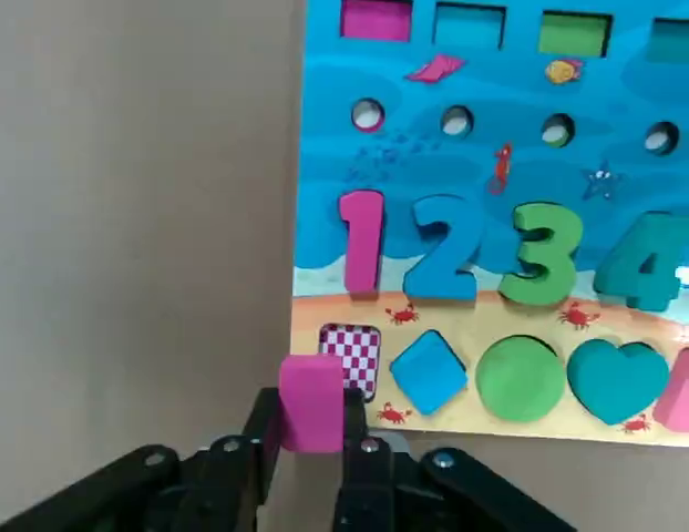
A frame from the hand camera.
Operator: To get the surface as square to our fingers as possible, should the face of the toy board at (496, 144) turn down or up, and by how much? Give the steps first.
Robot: Normal (right, down, forward): (0.02, 0.18, -0.98)
Fingers: (0.00, -0.11, 0.99)
Result: Turn it up by 4°.
